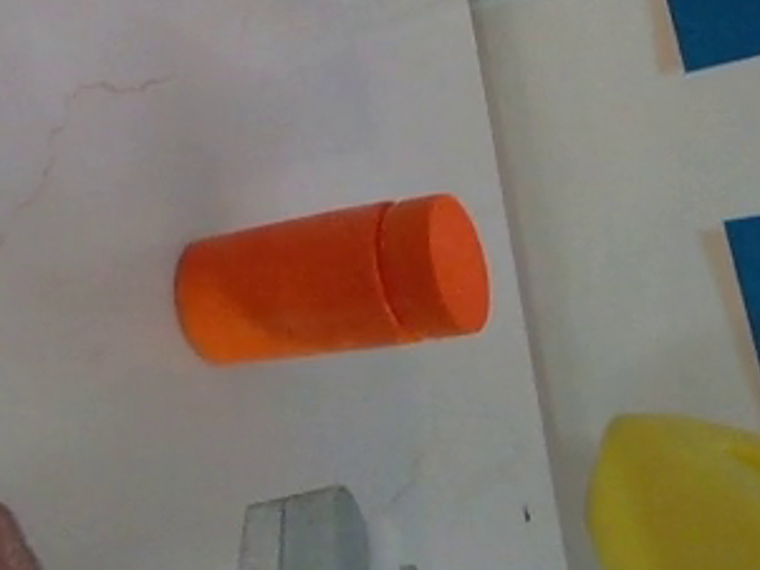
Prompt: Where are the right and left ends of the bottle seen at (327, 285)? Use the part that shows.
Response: (487, 260) and (176, 309)

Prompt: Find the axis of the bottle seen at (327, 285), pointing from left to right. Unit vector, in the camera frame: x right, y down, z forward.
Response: [0.90, -0.16, -0.41]

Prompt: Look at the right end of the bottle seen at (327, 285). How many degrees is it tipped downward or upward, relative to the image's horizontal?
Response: up by 9°

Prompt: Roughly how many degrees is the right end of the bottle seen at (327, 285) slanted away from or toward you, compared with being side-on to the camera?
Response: toward by 28°

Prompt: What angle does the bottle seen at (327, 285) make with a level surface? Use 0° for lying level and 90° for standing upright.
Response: 89°

